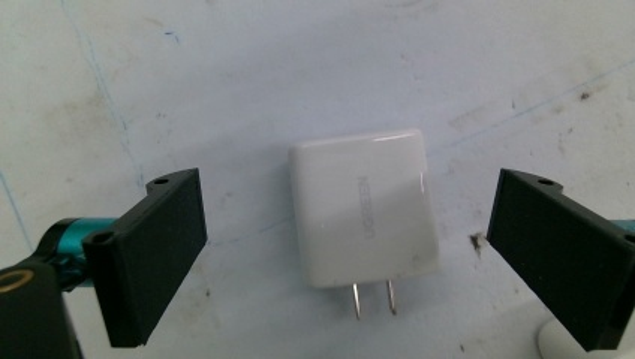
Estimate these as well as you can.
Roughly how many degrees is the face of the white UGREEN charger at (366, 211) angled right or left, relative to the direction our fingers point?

0 degrees

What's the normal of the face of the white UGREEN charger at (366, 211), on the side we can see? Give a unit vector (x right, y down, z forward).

x=0.01, y=-0.06, z=-1.00

